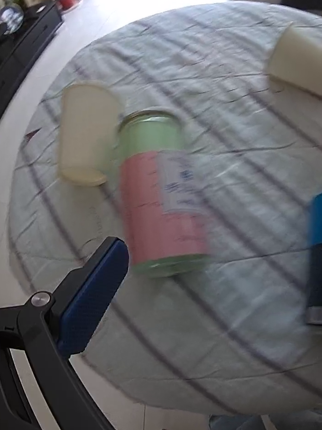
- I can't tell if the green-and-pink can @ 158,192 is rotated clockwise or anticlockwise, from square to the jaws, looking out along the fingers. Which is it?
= Anticlockwise
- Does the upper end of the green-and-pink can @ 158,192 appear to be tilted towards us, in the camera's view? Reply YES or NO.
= NO
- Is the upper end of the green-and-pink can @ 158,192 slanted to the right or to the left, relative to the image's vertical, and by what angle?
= Left by 8 deg
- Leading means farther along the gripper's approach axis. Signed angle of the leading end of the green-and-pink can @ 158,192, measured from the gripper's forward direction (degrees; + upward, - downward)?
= 44
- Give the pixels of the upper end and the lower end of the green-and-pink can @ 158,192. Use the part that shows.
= 148,109 and 173,274
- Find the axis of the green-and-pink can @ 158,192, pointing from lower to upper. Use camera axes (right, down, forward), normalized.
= (-0.14, -0.92, 0.36)
